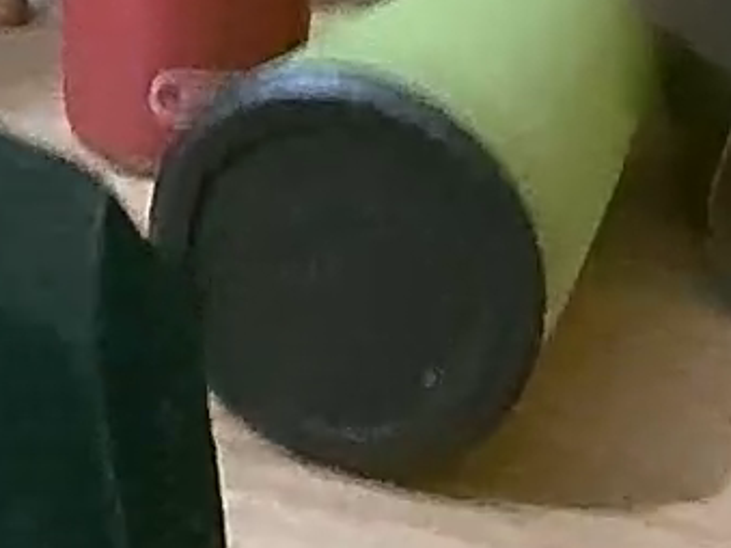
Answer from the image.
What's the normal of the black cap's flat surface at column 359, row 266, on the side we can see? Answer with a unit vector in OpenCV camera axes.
[-0.29, 0.35, -0.89]

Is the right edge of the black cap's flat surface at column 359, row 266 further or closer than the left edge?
Closer

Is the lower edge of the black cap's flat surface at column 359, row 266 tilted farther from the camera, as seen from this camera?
Yep

